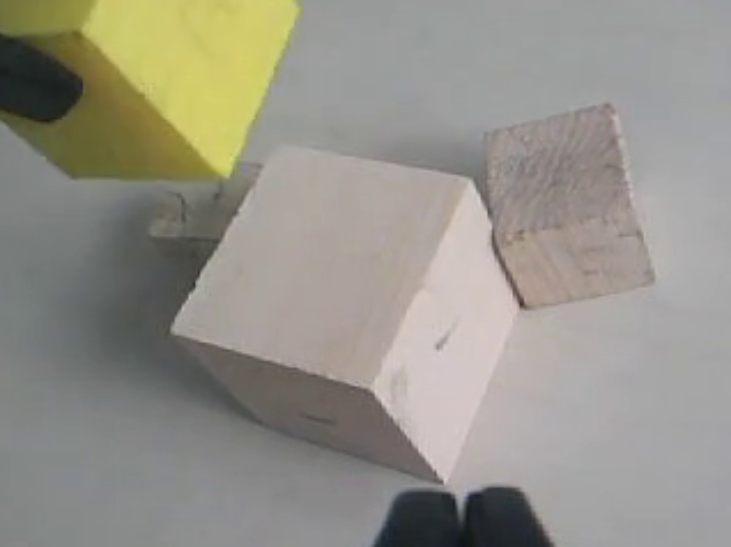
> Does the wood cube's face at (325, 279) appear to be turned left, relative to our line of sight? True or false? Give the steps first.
Normal (right, down, forward): x=-0.35, y=-0.52, z=-0.78
Result: True.
